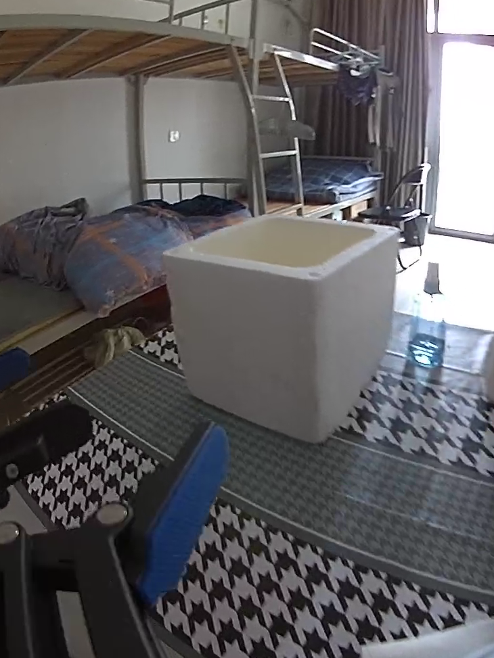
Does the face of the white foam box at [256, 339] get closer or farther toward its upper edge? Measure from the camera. Closer
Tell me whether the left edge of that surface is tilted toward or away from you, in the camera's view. Away
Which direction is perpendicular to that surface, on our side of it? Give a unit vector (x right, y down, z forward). (-0.60, 0.42, -0.68)
